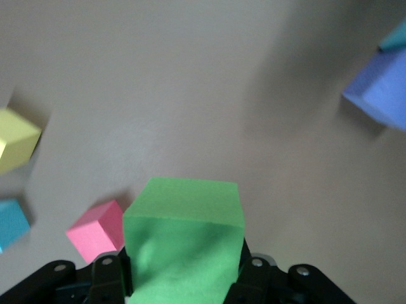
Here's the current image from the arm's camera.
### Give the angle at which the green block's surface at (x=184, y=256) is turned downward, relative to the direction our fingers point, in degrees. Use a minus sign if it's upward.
7

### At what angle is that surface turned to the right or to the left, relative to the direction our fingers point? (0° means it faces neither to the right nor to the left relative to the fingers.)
2 deg left

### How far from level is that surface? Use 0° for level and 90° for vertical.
9 deg

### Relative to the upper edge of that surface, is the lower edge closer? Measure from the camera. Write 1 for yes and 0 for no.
0

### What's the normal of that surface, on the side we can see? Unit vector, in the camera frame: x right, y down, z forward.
(-0.04, 0.20, -0.98)

